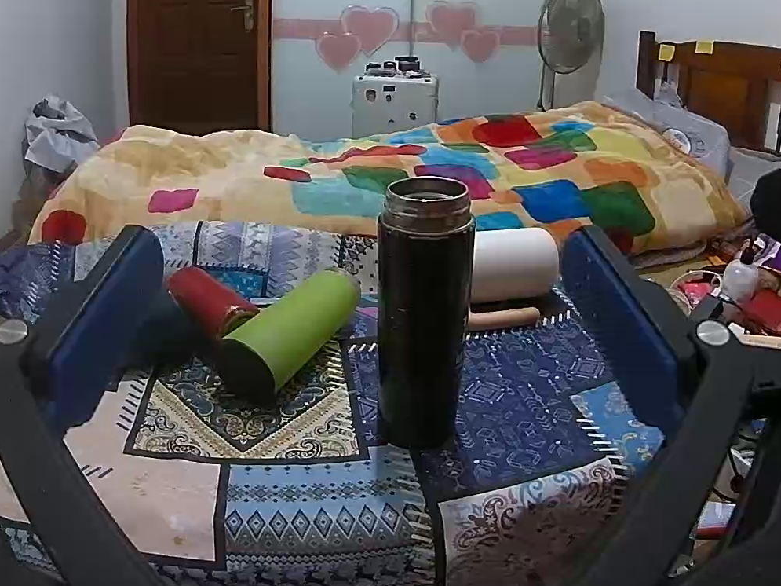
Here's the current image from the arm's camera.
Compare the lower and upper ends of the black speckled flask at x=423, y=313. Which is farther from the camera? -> Lower
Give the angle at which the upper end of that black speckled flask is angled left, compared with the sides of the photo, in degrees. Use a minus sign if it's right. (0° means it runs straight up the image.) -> -3
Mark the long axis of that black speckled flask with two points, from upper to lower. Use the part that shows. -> x=427, y=176 and x=414, y=448
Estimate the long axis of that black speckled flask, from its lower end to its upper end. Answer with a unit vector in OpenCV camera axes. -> (0.01, -0.89, -0.47)
